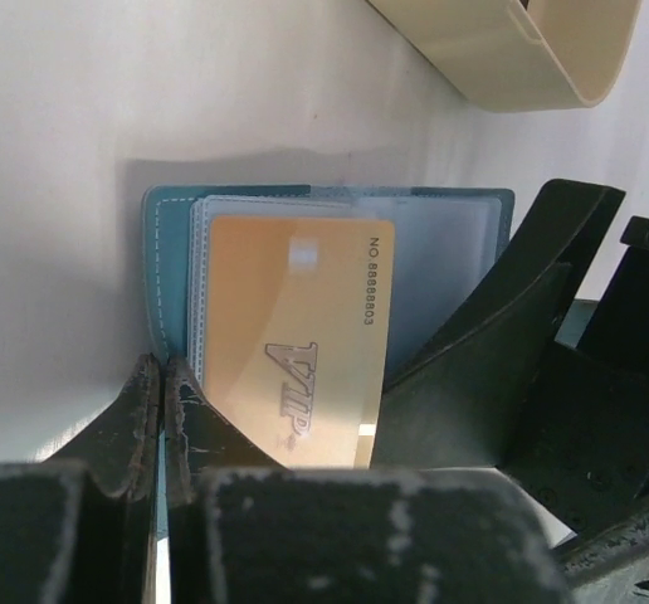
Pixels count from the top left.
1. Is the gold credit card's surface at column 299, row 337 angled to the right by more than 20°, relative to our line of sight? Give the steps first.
Normal (right, down, forward): x=0.50, y=0.19, z=-0.85
Result: yes
